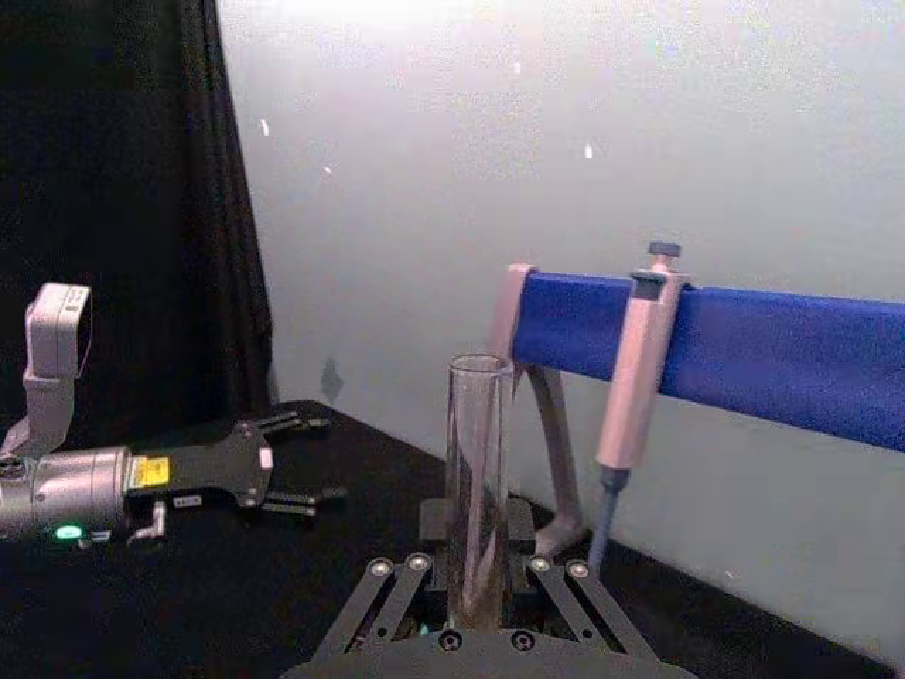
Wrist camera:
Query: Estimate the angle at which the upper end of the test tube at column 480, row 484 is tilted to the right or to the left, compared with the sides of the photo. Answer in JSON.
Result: {"direction": "right", "degrees": 2}
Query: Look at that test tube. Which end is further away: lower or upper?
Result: the lower end
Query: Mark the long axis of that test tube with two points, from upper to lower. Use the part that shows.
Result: column 484, row 354 and column 474, row 629
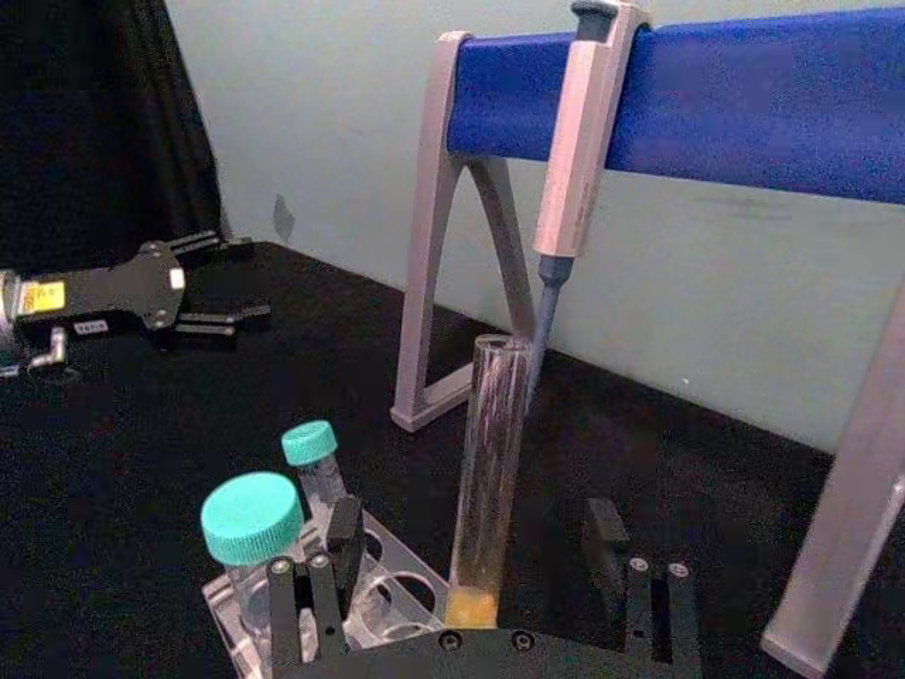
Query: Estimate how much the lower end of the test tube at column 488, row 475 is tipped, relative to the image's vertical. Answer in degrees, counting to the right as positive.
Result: -7
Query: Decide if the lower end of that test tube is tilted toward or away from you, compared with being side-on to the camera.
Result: away
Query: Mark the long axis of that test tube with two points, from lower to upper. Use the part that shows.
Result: column 468, row 629 and column 505, row 336
